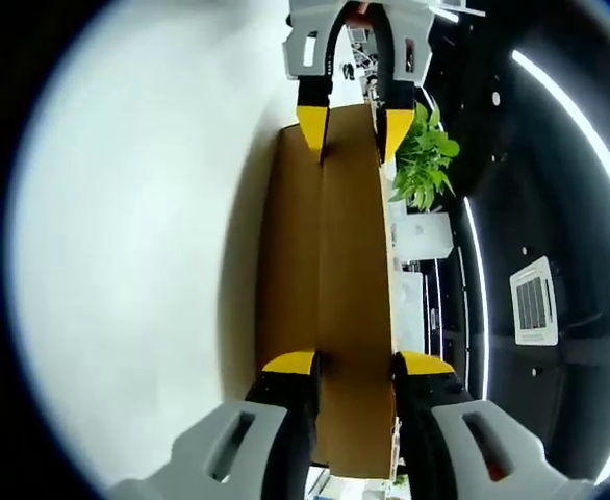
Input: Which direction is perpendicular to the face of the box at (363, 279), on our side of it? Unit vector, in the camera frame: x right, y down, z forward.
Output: x=-0.50, y=-0.32, z=-0.80
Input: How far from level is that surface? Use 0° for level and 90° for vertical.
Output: 84°.
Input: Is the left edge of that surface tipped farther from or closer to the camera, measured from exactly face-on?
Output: Farther.
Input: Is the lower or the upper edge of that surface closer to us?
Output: Lower.
